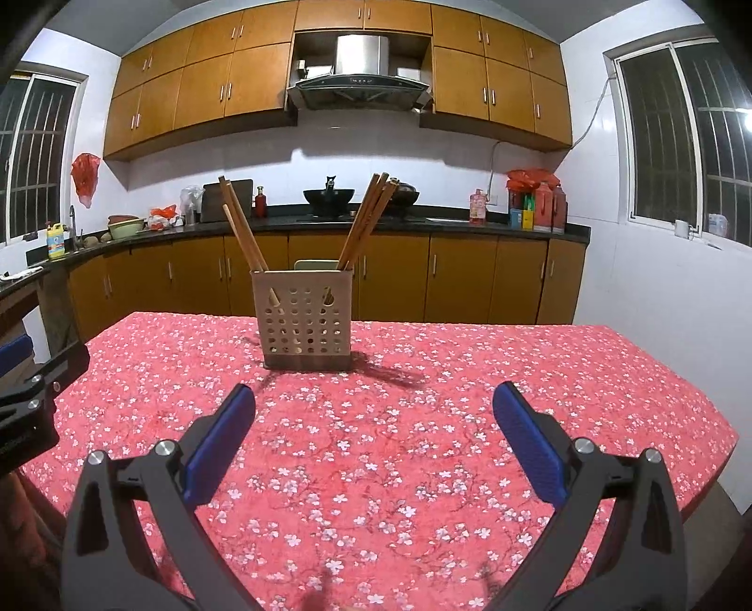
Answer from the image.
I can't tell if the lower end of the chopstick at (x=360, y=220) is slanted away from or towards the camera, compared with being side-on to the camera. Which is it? Away.
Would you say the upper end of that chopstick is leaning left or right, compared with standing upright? Right.
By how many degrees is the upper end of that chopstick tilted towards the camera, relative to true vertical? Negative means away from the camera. 16
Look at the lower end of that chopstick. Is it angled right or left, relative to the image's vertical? Left.
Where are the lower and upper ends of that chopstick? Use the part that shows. (x=339, y=270) and (x=382, y=171)
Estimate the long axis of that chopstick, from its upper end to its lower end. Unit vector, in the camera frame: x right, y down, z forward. x=-0.39, y=0.75, z=0.53
